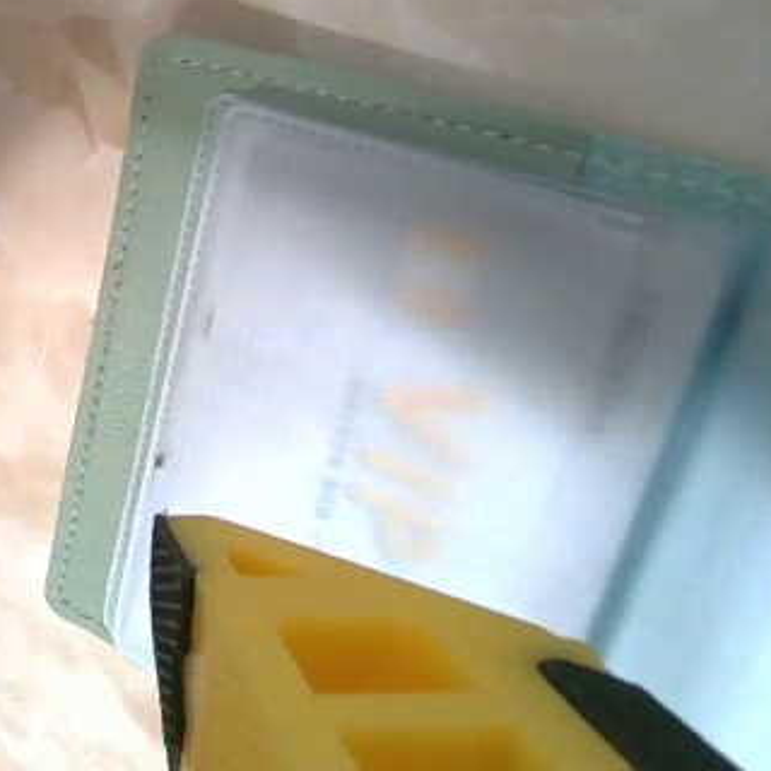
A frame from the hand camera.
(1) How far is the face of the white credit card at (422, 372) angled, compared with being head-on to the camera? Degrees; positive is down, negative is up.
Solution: 20
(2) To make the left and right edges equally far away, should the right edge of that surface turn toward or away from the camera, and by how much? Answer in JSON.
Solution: {"turn": "away", "degrees": 19}
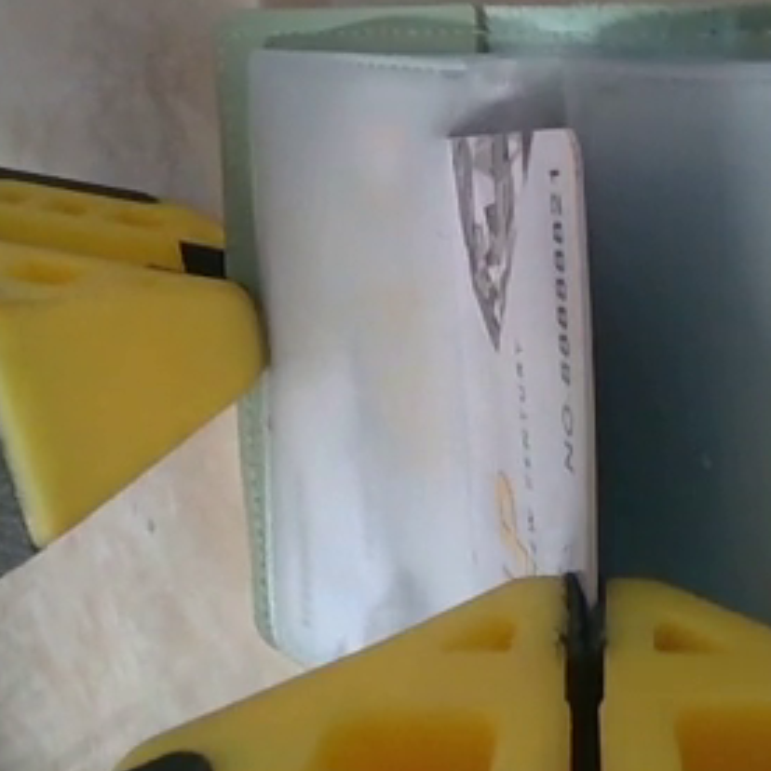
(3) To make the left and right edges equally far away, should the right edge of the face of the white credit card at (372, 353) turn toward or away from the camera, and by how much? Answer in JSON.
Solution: {"turn": "away", "degrees": 62}
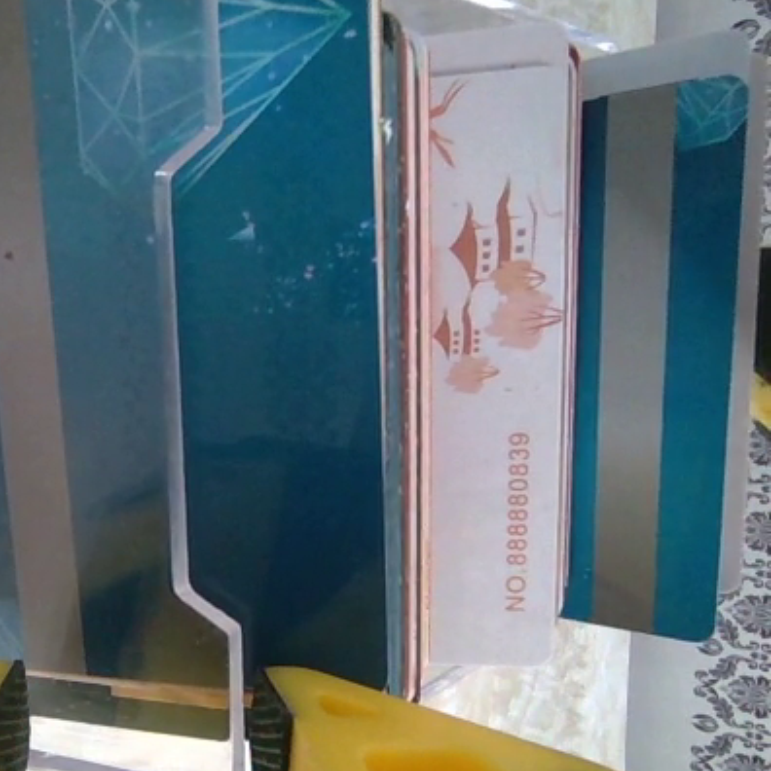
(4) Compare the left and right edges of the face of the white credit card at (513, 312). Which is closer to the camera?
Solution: left
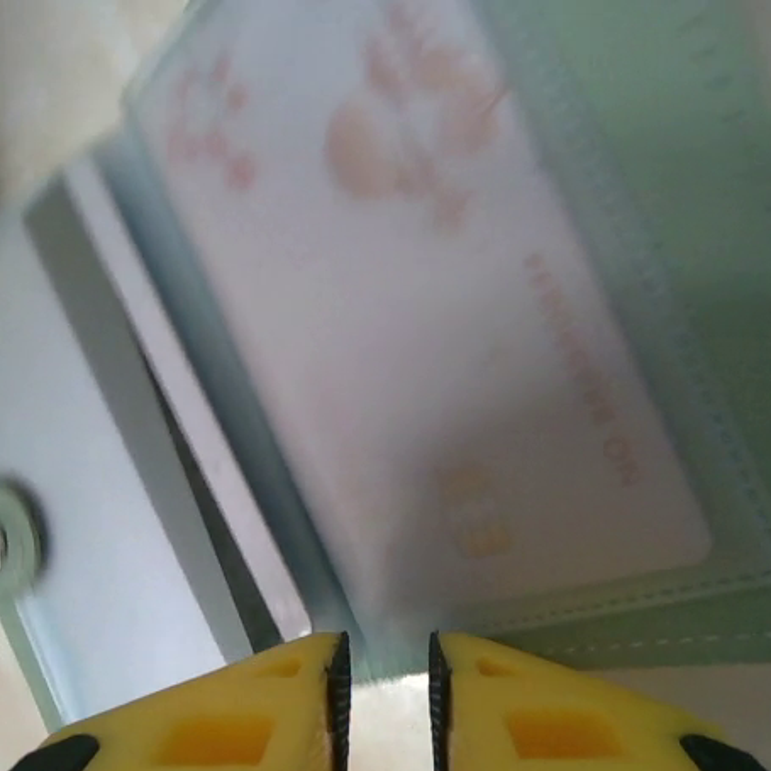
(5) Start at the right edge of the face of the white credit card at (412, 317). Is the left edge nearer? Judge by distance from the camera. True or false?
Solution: false
